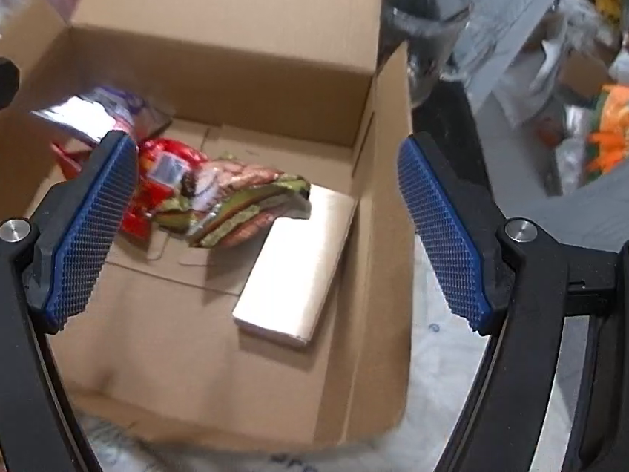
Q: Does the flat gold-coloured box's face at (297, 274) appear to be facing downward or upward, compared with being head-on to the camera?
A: upward
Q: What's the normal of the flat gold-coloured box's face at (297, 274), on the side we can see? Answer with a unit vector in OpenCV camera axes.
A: x=0.08, y=-0.39, z=-0.92
